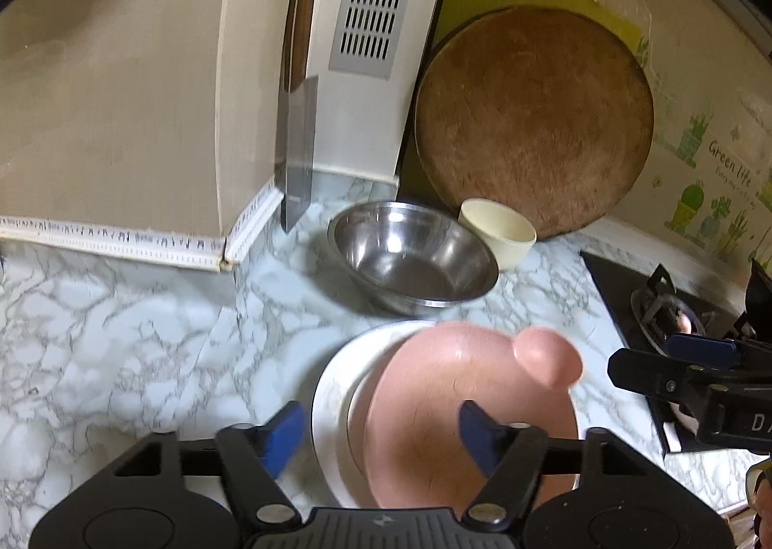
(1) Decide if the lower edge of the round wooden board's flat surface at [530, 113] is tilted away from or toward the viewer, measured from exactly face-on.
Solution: away
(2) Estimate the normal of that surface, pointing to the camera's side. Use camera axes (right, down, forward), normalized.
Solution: x=0.03, y=0.67, z=-0.75
